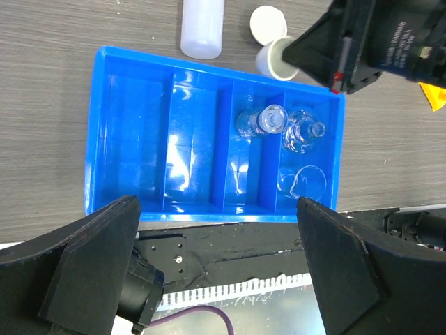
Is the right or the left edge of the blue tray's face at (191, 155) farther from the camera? right
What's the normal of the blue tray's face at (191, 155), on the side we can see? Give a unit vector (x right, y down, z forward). x=0.29, y=0.05, z=-0.95
